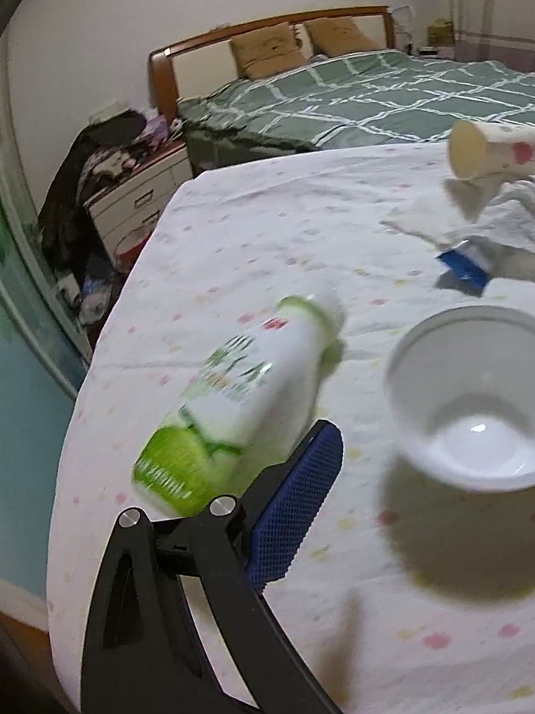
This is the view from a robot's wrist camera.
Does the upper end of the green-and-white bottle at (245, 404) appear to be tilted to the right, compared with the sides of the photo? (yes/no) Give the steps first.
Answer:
Ends: upper (332, 295); lower (171, 519)
Result: yes
